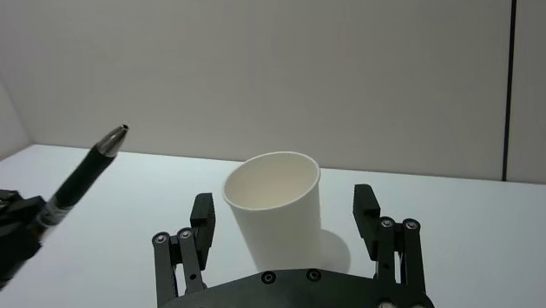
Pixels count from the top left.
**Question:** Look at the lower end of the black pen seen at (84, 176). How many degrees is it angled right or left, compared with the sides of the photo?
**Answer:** 39 degrees left

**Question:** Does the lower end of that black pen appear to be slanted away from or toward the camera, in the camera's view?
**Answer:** away from the camera

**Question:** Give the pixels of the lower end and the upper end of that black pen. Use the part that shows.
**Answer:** (34, 236) and (125, 124)

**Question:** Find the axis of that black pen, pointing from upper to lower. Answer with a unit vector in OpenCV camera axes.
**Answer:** [-0.67, 0.65, 0.36]

